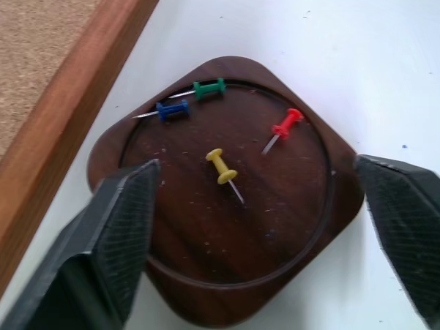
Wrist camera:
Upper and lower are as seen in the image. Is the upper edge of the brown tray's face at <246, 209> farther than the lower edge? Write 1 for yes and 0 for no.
1

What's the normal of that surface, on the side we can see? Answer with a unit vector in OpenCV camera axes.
[-0.02, -0.34, -0.94]

